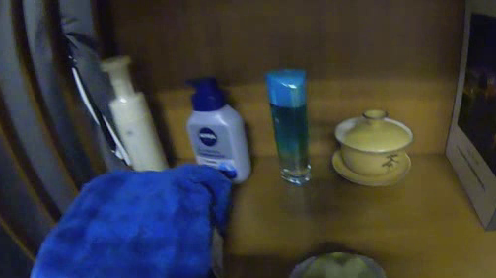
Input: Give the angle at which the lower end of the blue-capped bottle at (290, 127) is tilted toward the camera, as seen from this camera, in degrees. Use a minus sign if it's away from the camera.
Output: -33
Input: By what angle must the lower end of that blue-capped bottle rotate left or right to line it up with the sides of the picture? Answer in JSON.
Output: {"turn": "left", "degrees": 5}
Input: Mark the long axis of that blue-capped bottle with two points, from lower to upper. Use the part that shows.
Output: (296, 185) and (285, 69)
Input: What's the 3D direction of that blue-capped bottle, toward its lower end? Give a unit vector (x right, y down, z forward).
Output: [0.15, 0.83, 0.54]
